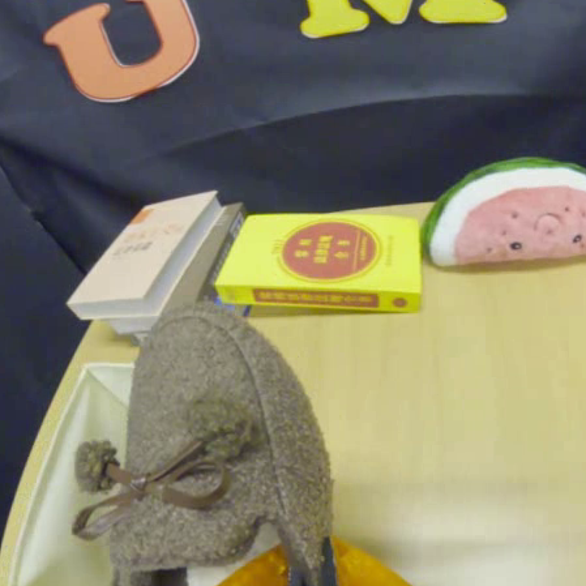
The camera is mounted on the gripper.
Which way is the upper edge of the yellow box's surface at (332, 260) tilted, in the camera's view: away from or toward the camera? away
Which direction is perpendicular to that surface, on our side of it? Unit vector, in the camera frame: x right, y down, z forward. x=-0.14, y=-0.69, z=-0.71
